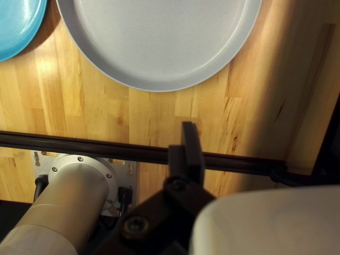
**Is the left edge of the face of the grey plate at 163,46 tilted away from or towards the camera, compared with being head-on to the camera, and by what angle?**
6° away from the camera.

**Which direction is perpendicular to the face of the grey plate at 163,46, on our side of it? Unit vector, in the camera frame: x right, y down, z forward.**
(-0.09, 0.41, -0.91)

